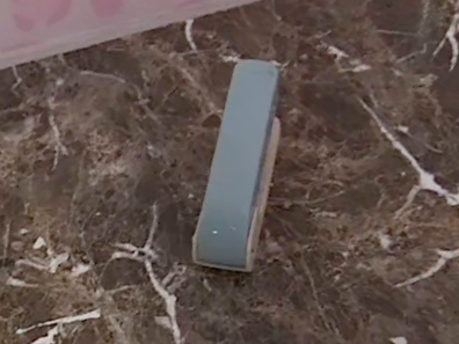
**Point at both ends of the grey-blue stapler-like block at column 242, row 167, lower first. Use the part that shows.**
column 224, row 269 and column 260, row 60

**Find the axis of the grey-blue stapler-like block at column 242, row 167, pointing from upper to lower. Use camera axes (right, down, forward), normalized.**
(-0.16, 0.82, -0.55)

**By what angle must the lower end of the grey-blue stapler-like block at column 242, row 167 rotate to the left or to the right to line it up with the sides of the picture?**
turn it 10 deg right

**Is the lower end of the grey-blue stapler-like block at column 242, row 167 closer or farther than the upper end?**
closer

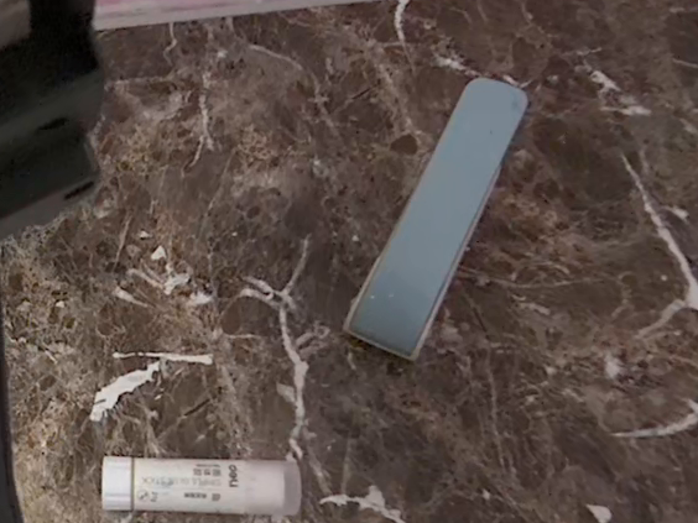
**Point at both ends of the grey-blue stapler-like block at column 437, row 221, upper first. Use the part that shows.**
column 502, row 82 and column 378, row 347

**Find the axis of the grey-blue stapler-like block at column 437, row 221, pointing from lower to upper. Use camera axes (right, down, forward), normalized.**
(0.38, -0.80, 0.47)

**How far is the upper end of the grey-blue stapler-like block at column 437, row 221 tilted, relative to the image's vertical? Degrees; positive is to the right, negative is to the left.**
25

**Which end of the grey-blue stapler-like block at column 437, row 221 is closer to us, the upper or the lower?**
lower

